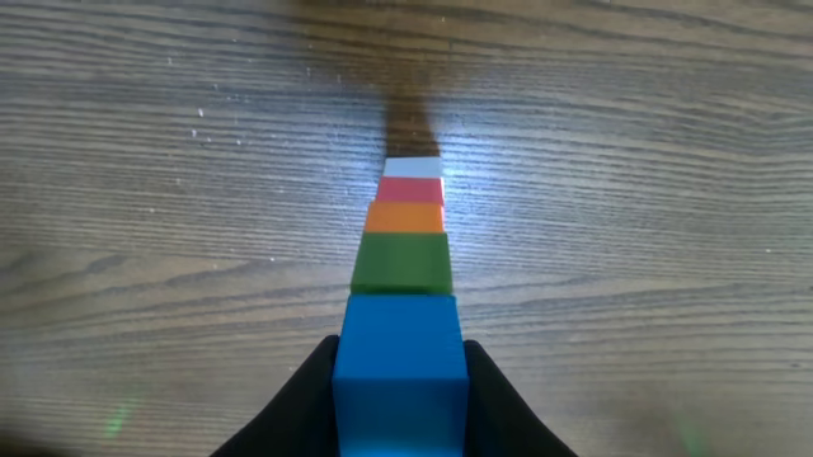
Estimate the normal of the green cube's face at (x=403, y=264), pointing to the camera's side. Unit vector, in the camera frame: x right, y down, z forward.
[0.02, -0.88, -0.48]
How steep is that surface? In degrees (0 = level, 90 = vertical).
89 degrees
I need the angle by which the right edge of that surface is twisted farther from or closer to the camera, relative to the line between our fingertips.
0 degrees
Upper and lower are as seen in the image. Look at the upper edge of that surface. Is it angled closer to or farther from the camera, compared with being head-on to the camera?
farther from the camera
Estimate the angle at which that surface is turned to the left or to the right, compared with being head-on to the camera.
to the right by 1 degree
